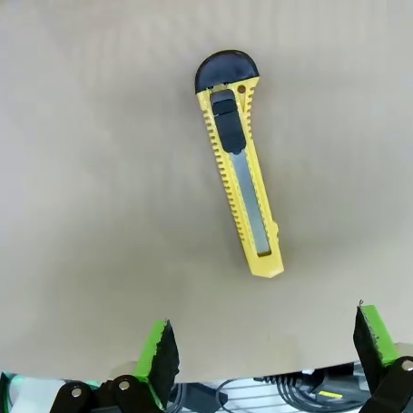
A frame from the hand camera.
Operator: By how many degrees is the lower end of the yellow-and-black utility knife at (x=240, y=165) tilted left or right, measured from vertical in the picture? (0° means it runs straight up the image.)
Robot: right by 13 degrees
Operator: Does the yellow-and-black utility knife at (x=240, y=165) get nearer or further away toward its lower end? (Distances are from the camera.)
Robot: further away
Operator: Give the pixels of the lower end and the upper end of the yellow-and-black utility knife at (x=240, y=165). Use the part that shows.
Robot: (x=266, y=278) and (x=213, y=53)
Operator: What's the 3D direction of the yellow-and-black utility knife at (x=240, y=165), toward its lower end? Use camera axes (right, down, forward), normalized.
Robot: x=0.26, y=0.91, z=0.32
